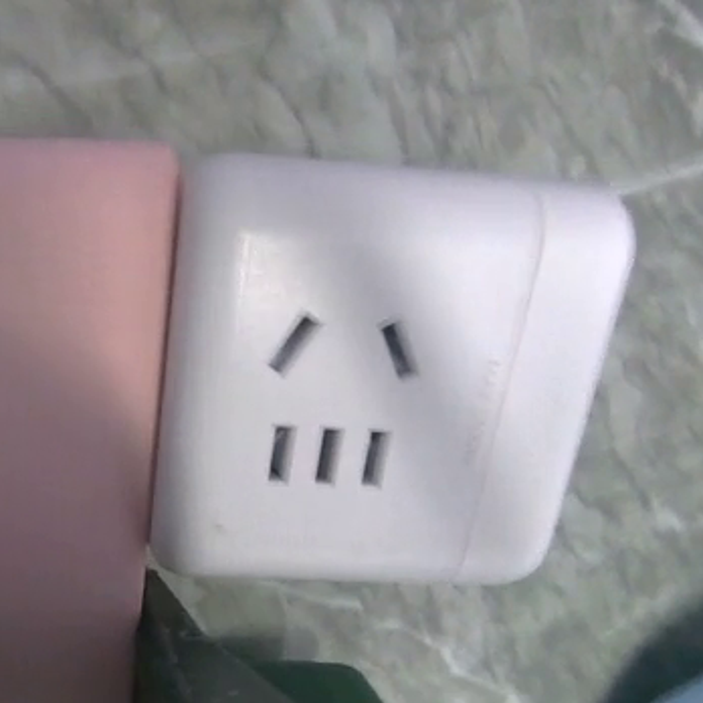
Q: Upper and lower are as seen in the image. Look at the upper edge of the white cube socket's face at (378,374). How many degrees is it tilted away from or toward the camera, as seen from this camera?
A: toward by 15 deg
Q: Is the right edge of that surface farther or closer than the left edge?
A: farther
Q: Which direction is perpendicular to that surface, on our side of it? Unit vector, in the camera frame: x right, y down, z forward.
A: (0.34, 0.21, -0.92)
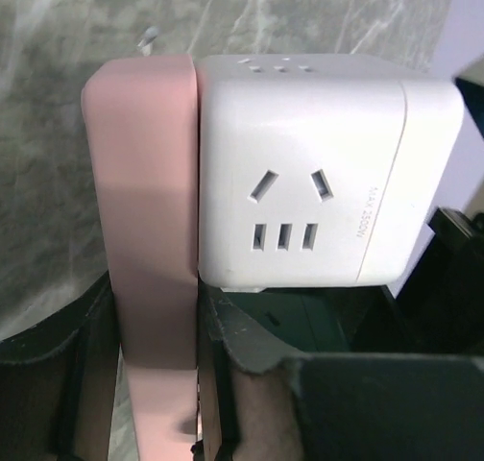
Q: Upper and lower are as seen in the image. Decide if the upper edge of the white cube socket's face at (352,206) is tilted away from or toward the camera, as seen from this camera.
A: toward
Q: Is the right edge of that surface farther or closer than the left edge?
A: farther
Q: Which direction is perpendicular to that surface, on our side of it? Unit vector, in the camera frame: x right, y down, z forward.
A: (0.12, 0.48, -0.87)
